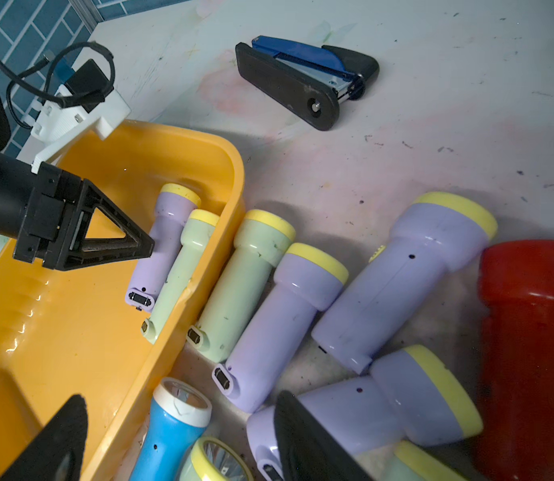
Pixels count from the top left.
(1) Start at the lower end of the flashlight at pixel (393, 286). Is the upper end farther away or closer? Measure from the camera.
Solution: Farther away
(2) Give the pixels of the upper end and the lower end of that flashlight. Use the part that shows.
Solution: (472, 201) and (328, 355)
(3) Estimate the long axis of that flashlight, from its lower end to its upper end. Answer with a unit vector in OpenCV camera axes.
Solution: (0.65, -0.75, 0.15)
